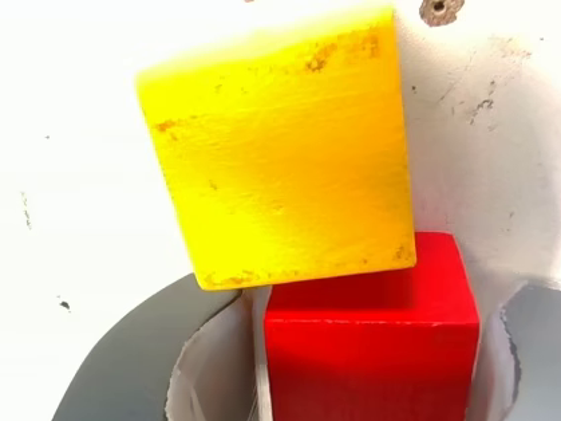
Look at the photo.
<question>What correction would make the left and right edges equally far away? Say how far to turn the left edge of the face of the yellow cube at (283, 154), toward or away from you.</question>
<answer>turn it toward me by 7 degrees</answer>
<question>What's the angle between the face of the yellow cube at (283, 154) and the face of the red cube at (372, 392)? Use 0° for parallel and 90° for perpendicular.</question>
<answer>5 degrees</answer>
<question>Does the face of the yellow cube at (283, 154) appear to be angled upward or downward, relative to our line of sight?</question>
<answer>down</answer>
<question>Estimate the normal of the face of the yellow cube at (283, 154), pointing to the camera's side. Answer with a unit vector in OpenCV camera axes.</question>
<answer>(-0.12, 0.37, -0.92)</answer>
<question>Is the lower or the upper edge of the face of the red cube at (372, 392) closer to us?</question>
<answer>upper</answer>
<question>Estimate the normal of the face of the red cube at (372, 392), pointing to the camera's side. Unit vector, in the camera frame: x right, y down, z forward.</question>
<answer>(-0.18, 0.29, -0.94)</answer>
